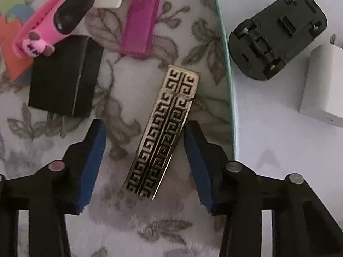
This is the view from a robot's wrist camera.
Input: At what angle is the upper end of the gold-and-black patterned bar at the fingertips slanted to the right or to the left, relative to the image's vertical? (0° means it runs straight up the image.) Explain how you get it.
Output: Ends: upper (183, 68); lower (139, 196)
Result: to the right by 19 deg
